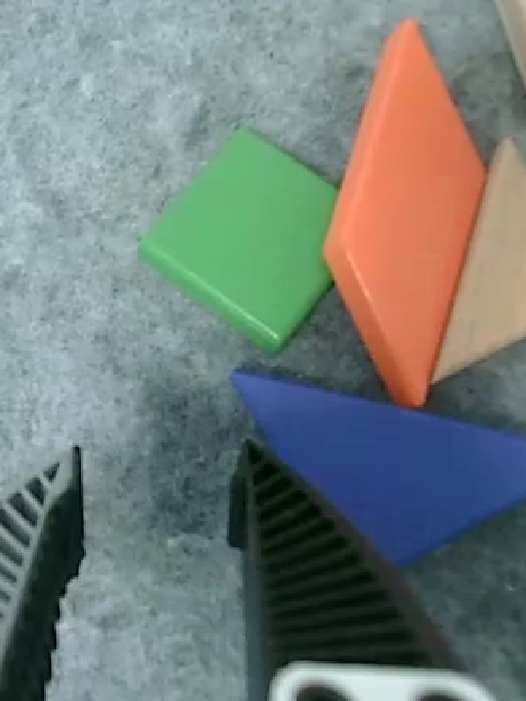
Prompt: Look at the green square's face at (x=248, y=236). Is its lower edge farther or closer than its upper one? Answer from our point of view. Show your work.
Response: Normal (right, down, forward): [0.01, -0.22, -0.97]
Result: closer

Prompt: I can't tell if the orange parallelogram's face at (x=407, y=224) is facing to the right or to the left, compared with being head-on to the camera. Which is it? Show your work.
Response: Normal (right, down, forward): [0.55, -0.06, -0.83]
Result: to the right

